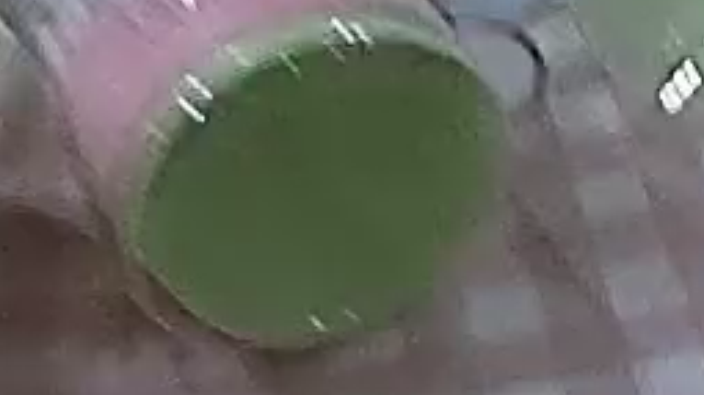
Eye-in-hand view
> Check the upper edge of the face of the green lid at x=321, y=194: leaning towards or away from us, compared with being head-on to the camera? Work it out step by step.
Normal (right, down, forward): [0.38, 0.58, -0.72]
Result: towards
